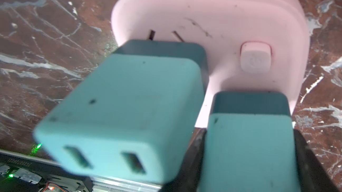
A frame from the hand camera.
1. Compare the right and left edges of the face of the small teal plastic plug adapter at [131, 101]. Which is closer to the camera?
the right edge
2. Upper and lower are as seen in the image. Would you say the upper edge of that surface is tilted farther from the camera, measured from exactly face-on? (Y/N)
Y
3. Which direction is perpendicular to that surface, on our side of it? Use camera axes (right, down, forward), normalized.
x=-0.19, y=-0.62, z=-0.76
